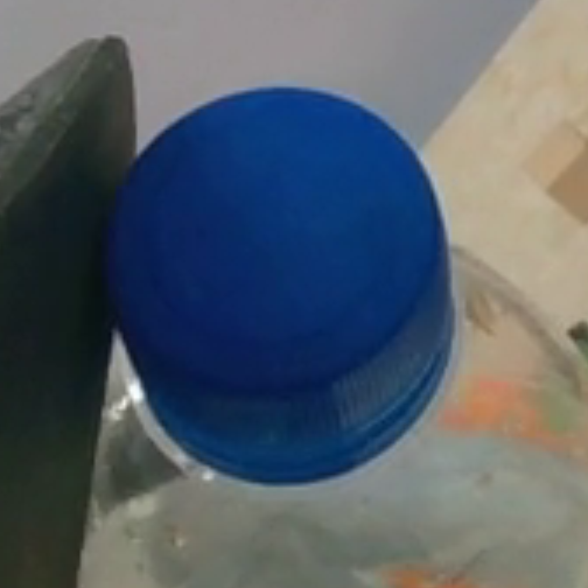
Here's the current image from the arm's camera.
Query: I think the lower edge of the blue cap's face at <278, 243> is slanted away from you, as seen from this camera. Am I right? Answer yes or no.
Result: no
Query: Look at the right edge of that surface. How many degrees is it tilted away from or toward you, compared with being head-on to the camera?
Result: 3 deg away
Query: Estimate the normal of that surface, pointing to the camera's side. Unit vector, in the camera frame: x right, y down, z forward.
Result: (0.05, -0.35, -0.94)
